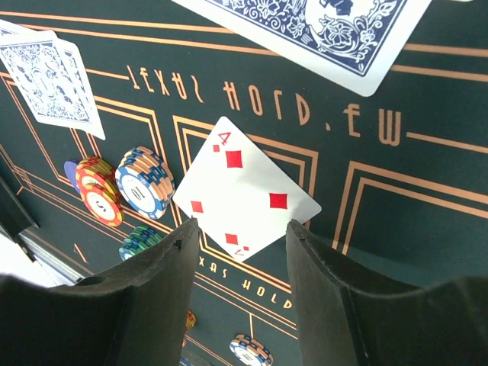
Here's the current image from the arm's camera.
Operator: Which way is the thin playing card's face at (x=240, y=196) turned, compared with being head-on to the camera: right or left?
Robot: left
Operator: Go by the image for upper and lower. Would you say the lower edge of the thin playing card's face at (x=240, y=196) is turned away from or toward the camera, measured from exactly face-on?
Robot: away from the camera
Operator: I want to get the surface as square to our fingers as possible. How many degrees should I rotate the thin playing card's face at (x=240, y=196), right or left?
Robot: turn it 31 degrees right
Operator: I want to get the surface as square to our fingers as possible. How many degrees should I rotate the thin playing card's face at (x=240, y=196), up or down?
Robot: turn it 9 degrees down
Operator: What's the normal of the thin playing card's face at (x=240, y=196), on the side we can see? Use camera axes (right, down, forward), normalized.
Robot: (-0.52, 0.55, -0.66)
